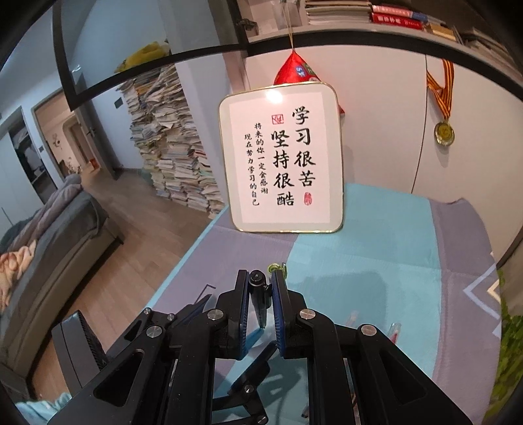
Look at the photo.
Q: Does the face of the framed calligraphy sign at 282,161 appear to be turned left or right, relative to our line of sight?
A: Left.
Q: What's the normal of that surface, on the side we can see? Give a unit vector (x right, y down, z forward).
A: [-0.27, 0.29, -0.92]
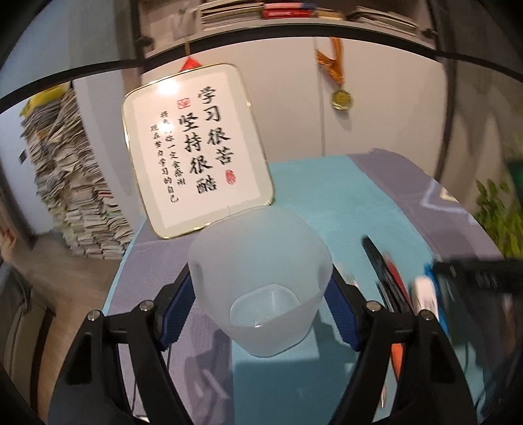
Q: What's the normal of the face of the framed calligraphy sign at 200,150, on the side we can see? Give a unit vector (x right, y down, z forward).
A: [0.23, 0.15, -0.96]
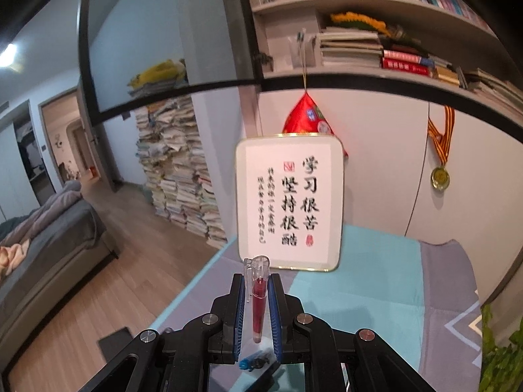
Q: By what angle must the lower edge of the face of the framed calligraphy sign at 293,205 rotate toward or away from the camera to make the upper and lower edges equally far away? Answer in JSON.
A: {"turn": "toward", "degrees": 6}
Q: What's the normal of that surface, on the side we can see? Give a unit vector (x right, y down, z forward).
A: [-0.26, 0.06, -0.96]
